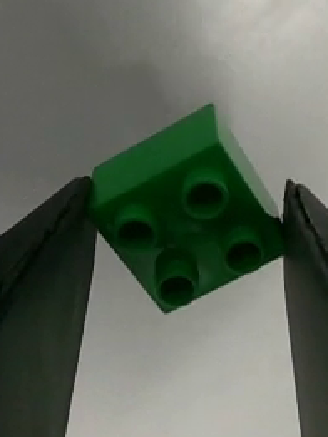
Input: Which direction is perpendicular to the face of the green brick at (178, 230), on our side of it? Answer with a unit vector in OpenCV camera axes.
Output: [0.01, 0.55, -0.84]
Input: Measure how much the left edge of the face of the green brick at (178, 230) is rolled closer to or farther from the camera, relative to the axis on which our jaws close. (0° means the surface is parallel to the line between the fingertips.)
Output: 5° closer to the camera.
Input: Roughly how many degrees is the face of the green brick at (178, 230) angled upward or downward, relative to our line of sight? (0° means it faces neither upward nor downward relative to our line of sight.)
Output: 34° downward.
